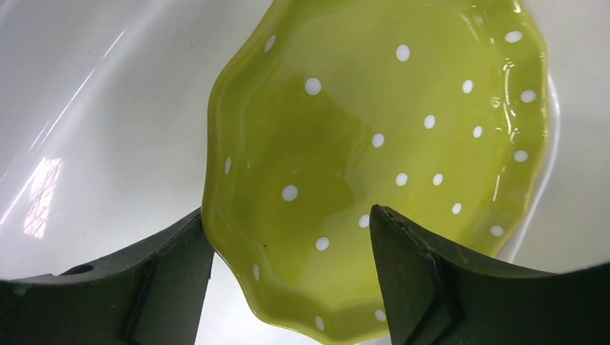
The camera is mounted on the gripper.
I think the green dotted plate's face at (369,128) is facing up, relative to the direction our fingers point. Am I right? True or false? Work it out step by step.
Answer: Normal (right, down, forward): x=0.32, y=0.21, z=-0.92
Fingers: x=0.00, y=-0.76, z=0.65
Result: true
